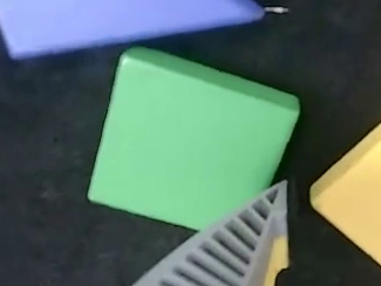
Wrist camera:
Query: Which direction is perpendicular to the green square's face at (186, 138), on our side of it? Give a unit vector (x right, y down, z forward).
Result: [-0.17, 0.44, -0.88]
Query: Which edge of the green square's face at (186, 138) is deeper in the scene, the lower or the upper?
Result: lower
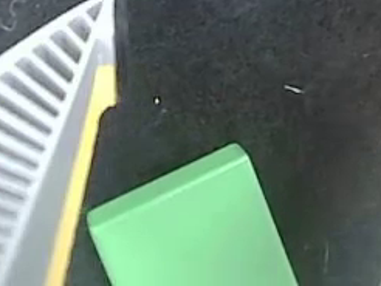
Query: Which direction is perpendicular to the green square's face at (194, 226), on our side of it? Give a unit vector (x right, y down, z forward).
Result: [0.28, 0.27, -0.92]
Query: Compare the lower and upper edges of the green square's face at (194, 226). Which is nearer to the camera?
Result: upper
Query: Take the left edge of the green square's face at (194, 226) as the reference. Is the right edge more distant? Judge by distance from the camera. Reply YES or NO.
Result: YES
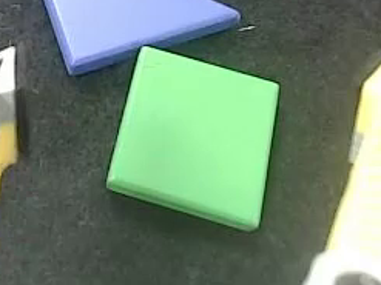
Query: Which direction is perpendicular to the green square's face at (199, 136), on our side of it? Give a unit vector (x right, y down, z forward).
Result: [0.17, -0.21, -0.96]
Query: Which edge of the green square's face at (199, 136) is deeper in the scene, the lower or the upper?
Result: upper
